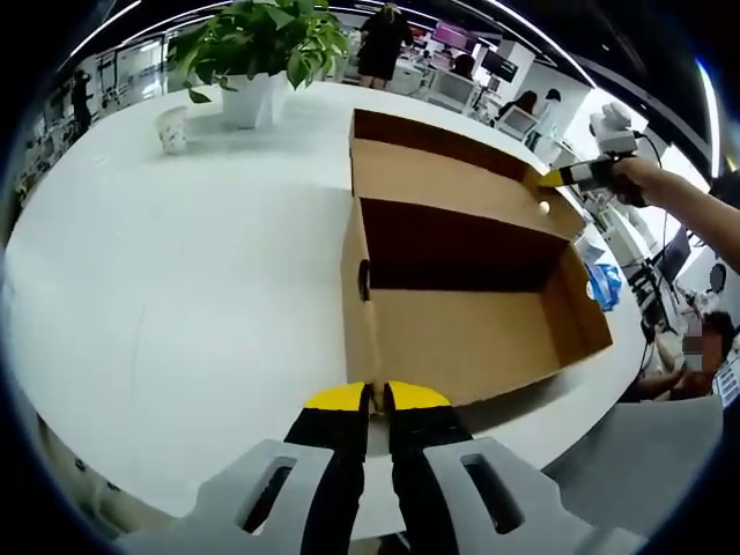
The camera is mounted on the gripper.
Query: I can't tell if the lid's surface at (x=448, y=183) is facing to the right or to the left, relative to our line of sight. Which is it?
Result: right
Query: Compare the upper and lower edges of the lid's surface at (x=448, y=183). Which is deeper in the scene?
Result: the upper edge
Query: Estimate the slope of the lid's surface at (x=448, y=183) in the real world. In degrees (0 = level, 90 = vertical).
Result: 2 degrees
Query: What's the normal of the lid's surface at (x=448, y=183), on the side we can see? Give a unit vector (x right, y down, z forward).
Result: x=0.20, y=-0.53, z=-0.82
